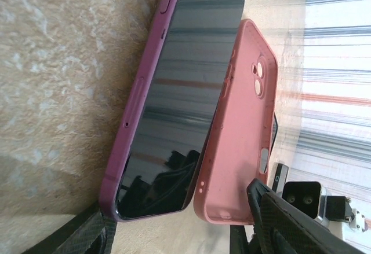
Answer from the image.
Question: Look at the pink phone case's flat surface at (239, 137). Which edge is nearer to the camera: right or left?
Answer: left

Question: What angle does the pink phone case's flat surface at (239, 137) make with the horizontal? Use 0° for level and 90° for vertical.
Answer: 12°

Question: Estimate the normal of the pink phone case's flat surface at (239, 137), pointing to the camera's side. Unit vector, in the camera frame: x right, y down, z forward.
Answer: (0.78, 0.03, -0.63)

